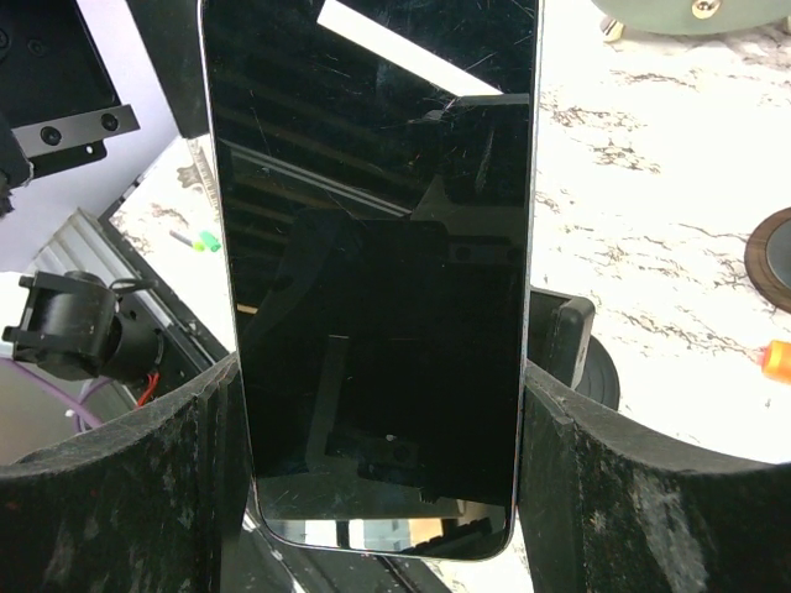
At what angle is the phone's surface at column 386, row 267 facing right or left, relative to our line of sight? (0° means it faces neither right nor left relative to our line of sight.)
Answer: 7 degrees left
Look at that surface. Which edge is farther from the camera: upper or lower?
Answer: The lower edge
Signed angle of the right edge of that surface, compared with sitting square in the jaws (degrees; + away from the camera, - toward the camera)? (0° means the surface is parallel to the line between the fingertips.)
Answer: -5
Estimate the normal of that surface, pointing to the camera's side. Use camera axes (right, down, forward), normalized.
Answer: x=-0.10, y=0.30, z=-0.95
